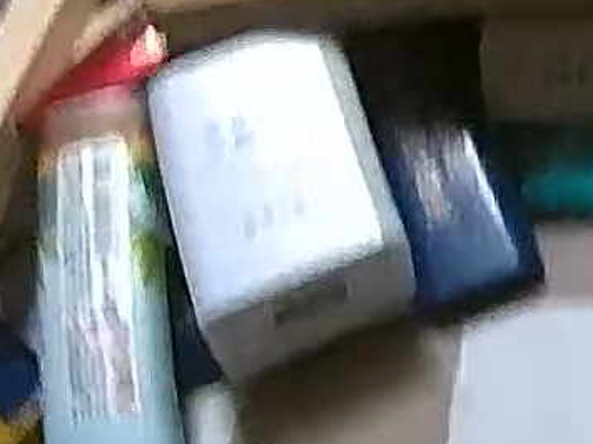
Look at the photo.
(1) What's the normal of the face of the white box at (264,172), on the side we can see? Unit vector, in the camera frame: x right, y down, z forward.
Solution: (-0.20, -0.49, -0.85)
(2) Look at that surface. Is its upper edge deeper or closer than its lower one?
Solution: Deeper.
